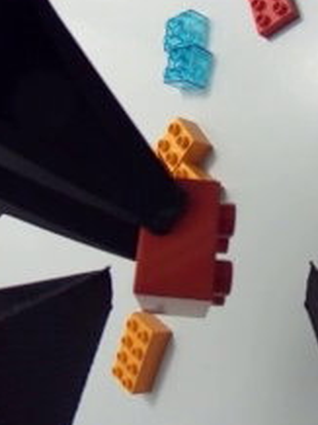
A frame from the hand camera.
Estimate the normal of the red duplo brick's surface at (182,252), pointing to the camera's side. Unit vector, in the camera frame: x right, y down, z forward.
x=-0.11, y=-0.25, z=-0.96
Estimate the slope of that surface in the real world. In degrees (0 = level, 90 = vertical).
45 deg.
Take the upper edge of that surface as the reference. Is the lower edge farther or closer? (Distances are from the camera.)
Closer.
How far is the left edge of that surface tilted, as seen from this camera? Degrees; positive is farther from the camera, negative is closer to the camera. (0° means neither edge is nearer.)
4
